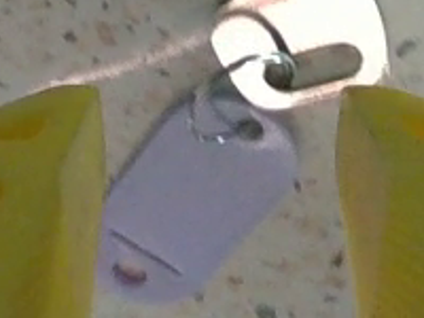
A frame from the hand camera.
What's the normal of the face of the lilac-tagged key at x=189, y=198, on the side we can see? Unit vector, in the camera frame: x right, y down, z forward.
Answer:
x=-0.15, y=0.66, z=-0.73
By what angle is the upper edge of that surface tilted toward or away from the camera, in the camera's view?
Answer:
45° toward the camera
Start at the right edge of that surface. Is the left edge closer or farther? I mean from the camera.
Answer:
farther
